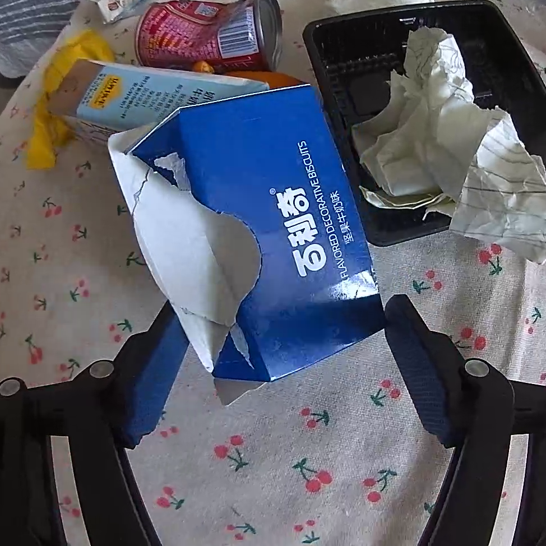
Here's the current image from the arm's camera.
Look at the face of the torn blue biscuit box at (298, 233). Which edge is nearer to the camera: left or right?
The left edge
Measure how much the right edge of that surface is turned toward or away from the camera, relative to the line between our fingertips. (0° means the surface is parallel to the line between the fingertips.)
16° away from the camera
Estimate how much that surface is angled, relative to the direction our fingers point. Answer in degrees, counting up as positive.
24
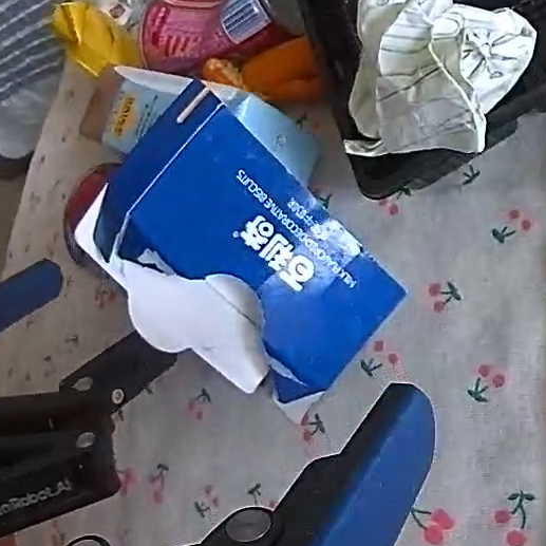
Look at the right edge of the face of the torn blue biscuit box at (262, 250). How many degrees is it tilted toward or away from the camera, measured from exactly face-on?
2° away from the camera
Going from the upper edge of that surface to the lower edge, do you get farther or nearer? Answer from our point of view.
Farther
